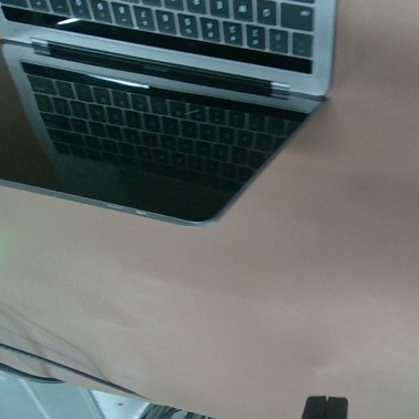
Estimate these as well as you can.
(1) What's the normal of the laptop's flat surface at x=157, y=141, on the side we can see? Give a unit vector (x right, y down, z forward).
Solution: x=-0.08, y=-0.88, z=-0.48
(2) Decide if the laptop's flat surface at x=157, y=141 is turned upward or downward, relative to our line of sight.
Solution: Up.
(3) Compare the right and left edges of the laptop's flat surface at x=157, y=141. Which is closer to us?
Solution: Right.
